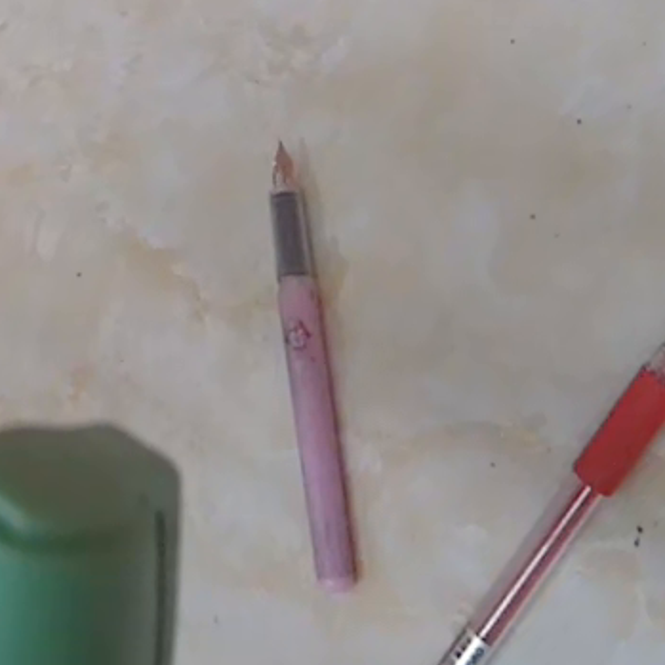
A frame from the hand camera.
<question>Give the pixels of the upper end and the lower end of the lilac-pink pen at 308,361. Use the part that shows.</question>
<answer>279,147 and 339,590</answer>
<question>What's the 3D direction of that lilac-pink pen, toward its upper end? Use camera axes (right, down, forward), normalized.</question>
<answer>[-0.13, -0.97, 0.22]</answer>
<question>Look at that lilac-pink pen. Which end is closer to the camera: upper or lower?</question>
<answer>Lower.</answer>
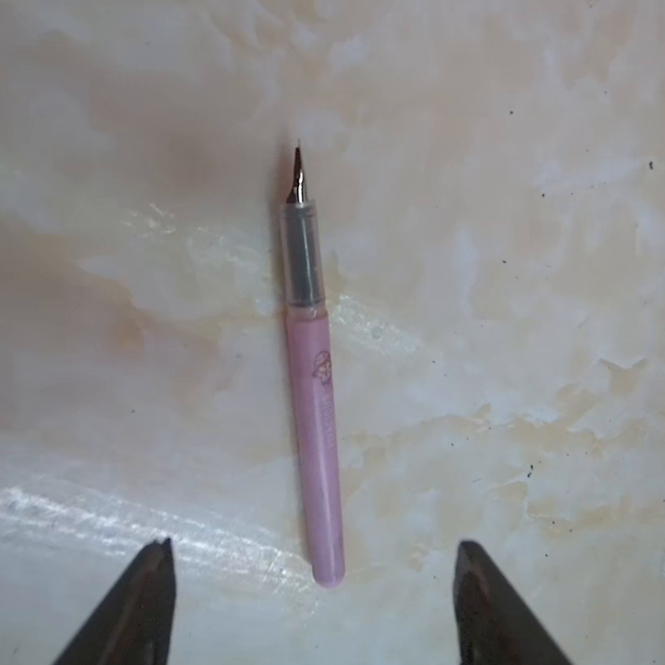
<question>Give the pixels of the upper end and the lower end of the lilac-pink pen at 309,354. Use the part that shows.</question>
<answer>292,147 and 329,587</answer>
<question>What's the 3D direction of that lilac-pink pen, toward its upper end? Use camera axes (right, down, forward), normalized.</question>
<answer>[-0.07, -0.94, -0.33]</answer>
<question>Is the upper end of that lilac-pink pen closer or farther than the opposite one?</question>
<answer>Closer.</answer>
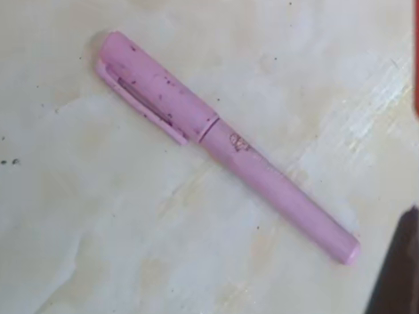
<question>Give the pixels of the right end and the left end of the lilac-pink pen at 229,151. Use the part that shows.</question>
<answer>356,255 and 100,44</answer>
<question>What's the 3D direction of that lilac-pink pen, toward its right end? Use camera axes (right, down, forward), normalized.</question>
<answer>[0.78, 0.62, -0.06]</answer>
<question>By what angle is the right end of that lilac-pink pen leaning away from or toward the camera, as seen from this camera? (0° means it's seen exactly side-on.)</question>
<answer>Toward by 3°.</answer>
